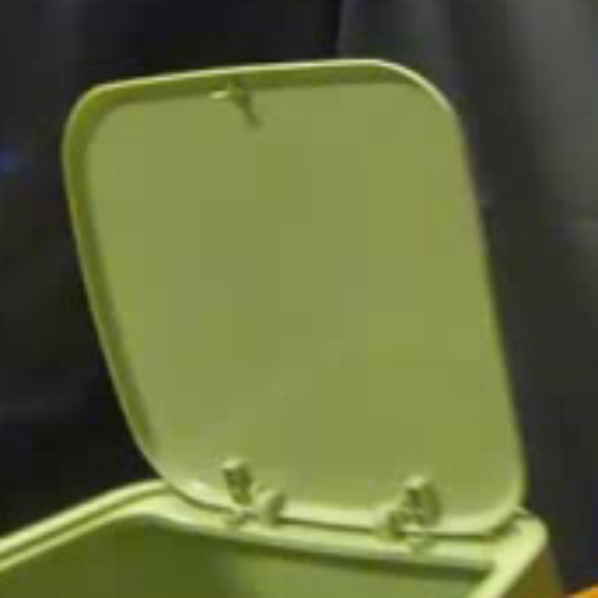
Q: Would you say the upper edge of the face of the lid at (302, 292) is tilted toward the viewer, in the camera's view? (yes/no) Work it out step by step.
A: Normal (right, down, forward): (-0.44, 0.25, -0.86)
Result: yes
